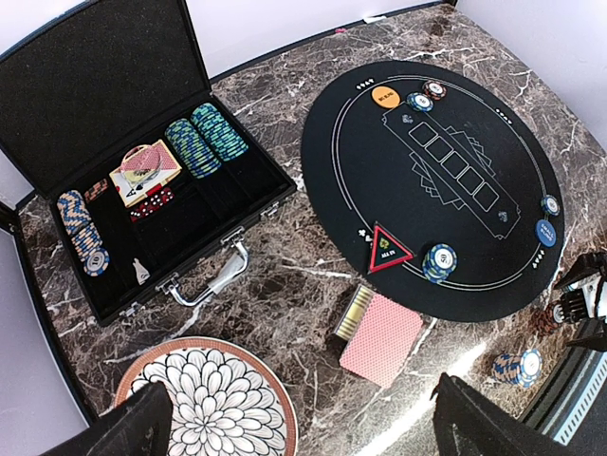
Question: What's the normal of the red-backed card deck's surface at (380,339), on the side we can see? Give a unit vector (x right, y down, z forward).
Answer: x=0.07, y=-0.34, z=-0.94

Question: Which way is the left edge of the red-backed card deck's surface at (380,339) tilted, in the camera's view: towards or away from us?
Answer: towards us

